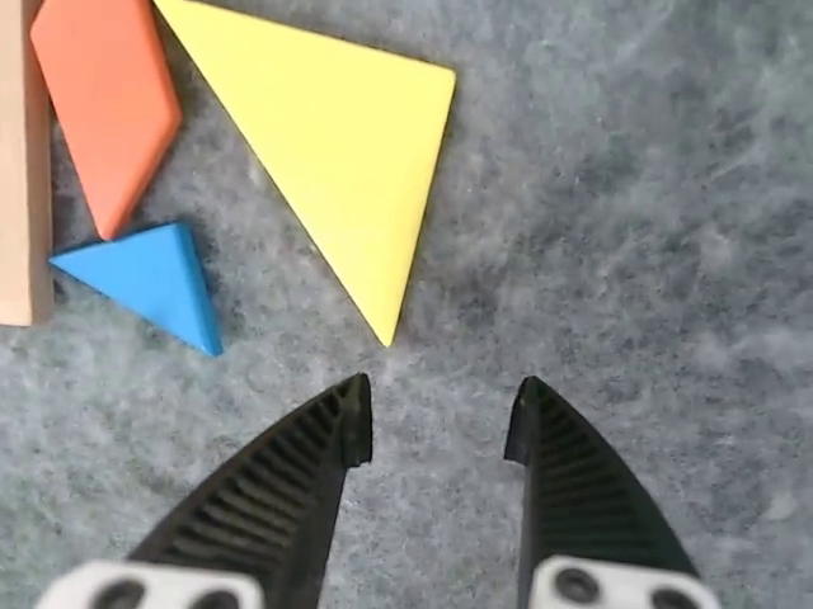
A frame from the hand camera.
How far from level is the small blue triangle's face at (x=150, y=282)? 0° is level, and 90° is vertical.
3°
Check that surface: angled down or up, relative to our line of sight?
Down
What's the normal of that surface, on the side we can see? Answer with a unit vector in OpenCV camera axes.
x=-0.07, y=0.20, z=-0.98
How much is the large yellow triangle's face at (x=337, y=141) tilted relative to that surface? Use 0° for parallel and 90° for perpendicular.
4°
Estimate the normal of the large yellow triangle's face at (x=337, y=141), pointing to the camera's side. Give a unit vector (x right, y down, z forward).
x=-0.04, y=0.25, z=-0.97
